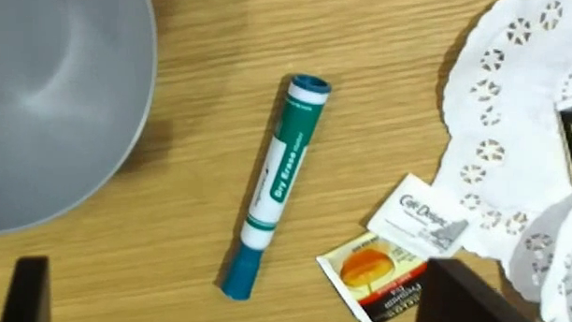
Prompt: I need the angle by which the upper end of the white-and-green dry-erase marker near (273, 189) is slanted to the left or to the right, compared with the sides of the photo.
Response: 20 deg right

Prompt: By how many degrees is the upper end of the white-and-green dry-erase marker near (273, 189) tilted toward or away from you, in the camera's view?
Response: 25 deg toward

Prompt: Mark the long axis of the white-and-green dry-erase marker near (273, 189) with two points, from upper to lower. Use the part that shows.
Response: (315, 76) and (233, 299)

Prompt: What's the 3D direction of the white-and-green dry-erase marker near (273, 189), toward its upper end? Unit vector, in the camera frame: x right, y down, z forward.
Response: x=0.31, y=-0.88, z=-0.37

